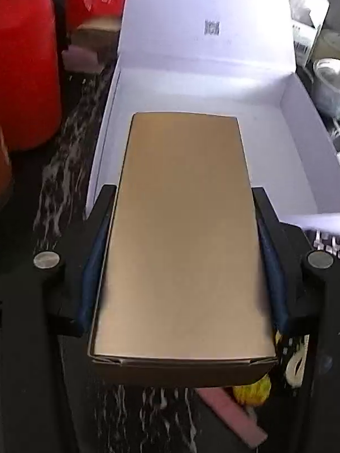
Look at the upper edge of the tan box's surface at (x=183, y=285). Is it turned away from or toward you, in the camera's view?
away

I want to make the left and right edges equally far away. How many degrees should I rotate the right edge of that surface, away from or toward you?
turn it 4° toward me

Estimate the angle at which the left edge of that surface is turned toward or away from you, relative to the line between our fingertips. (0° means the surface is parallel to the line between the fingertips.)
2° toward

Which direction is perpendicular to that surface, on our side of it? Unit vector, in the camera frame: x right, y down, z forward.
x=0.03, y=-0.60, z=-0.80

